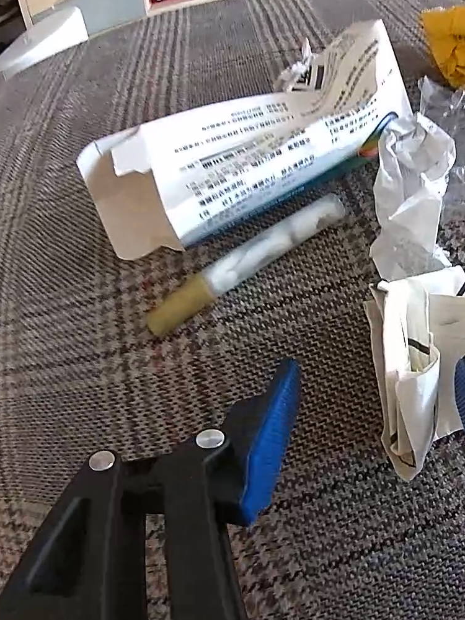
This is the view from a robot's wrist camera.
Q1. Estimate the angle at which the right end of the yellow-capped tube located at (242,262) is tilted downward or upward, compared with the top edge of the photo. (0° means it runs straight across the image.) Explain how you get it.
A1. Ends: right (340,200); left (148,328)
Result: 34° up

